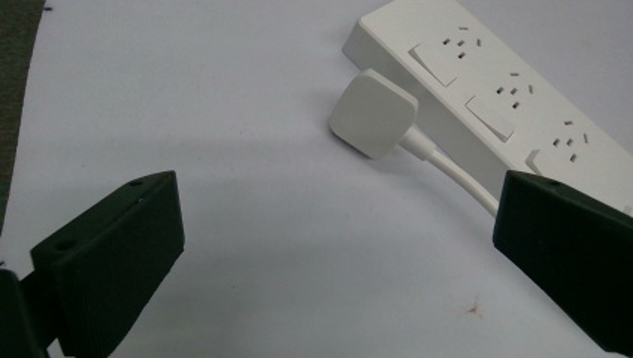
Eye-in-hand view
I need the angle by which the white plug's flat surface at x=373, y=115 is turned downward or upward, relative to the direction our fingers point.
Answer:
Downward by 13 degrees
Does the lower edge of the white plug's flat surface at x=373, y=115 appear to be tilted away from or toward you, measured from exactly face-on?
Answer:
Away from me
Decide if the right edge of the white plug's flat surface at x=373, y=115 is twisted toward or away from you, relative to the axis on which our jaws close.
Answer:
Toward me
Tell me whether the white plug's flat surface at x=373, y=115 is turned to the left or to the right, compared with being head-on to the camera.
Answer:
To the left
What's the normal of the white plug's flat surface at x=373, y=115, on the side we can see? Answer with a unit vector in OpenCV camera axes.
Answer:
x=-0.31, y=0.49, z=-0.81
